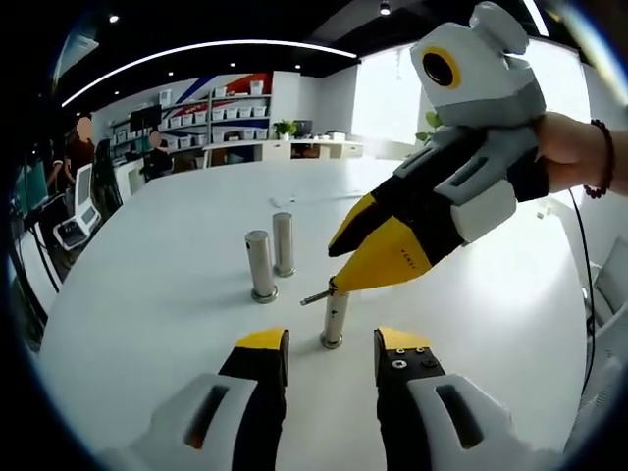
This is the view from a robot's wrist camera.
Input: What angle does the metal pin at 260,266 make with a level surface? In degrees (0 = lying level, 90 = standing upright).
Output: 89°
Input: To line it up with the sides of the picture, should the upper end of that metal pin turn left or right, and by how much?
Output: Turn it right by 9°
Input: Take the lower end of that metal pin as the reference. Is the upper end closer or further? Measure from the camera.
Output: Closer
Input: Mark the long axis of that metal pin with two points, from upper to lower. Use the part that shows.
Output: 255,230 and 266,302
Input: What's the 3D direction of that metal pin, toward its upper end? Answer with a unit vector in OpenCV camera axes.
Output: [0.03, -0.88, -0.47]
